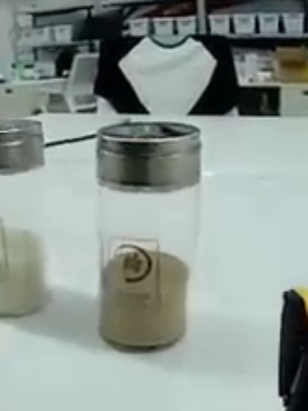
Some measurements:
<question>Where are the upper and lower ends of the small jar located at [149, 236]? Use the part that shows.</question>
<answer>[148, 122] and [145, 348]</answer>
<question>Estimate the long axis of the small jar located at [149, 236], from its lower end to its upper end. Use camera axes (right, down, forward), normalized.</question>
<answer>x=-0.01, y=-0.94, z=-0.35</answer>
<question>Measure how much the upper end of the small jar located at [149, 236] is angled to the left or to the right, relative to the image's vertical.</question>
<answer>to the right by 1 degree</answer>
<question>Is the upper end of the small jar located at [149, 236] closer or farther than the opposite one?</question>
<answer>closer</answer>
